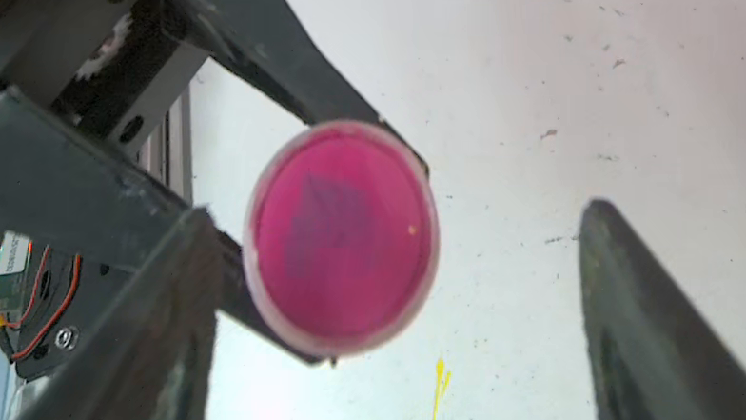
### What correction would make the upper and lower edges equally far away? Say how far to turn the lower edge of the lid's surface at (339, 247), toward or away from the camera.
turn it toward the camera by 2°

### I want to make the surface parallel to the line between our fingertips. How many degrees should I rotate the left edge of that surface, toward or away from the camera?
turn it away from the camera by 4°

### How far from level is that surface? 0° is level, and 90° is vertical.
25°

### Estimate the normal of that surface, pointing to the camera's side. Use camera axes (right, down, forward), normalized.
[0.02, -0.01, -1.00]

